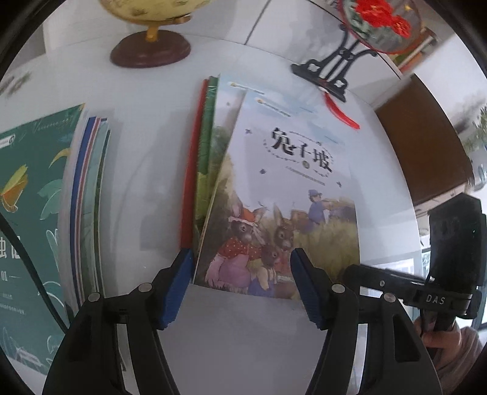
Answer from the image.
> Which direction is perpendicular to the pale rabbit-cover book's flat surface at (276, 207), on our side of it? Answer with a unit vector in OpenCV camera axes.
(0.36, -0.36, -0.86)
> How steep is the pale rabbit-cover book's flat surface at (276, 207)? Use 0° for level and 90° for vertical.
1 degree
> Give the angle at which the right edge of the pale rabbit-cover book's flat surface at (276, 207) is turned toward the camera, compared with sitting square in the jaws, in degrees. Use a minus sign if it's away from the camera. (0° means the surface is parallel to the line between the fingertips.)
-19
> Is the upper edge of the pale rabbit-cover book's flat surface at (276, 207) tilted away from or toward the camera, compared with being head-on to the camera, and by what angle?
away from the camera by 21 degrees
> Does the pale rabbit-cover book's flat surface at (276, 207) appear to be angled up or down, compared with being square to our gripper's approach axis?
up
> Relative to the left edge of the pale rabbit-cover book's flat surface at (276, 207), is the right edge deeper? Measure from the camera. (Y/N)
Y
